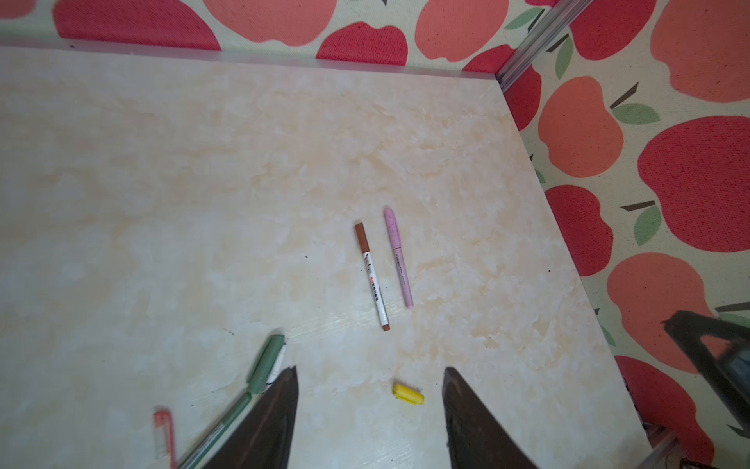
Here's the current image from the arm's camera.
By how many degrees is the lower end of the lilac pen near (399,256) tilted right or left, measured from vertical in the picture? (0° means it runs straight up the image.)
Right by 13°.
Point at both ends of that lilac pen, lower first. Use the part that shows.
(410,308) and (387,207)
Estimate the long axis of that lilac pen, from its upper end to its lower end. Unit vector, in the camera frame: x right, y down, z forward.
[0.22, 0.96, -0.20]
